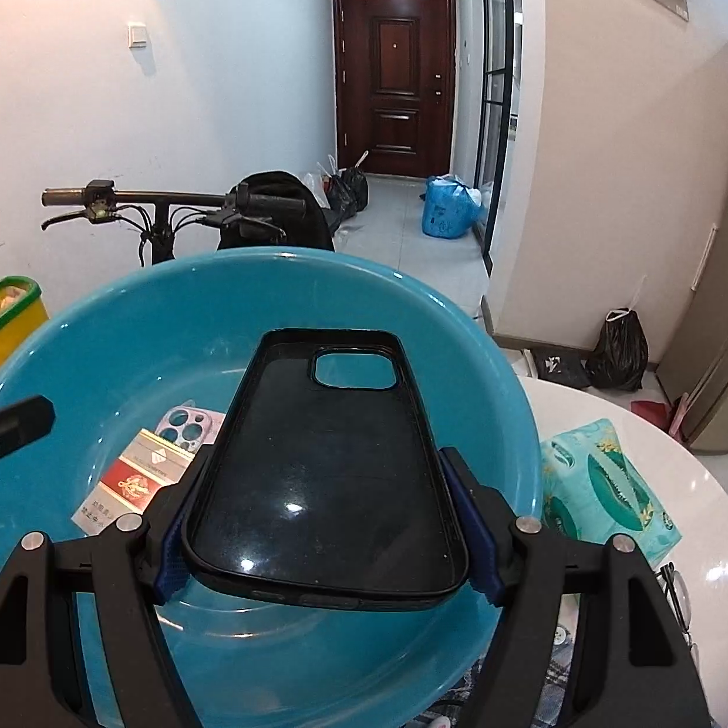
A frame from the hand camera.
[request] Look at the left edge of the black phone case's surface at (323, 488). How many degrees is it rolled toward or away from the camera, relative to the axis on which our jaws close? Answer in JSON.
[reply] {"direction": "none", "degrees": 0}
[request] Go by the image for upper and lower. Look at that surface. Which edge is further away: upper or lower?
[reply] upper
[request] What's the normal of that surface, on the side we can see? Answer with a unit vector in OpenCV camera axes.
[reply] x=0.06, y=-0.88, z=-0.47
